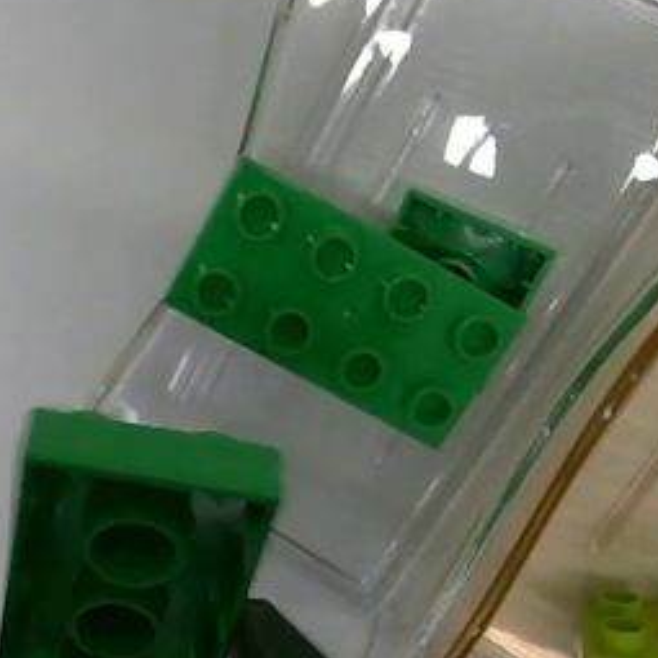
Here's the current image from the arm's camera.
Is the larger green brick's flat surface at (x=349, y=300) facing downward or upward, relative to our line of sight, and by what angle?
Down by 8 degrees
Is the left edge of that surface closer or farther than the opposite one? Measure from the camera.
Closer
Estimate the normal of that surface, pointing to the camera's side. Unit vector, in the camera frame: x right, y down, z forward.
[0.18, 0.17, -0.97]
